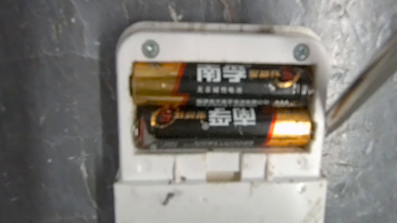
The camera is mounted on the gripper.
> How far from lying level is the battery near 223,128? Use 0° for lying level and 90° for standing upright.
1 deg
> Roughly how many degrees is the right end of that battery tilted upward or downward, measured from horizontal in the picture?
up by 1 deg
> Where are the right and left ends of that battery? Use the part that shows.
313,126 and 135,130
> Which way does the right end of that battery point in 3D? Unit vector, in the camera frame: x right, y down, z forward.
(1.00, -0.01, 0.06)
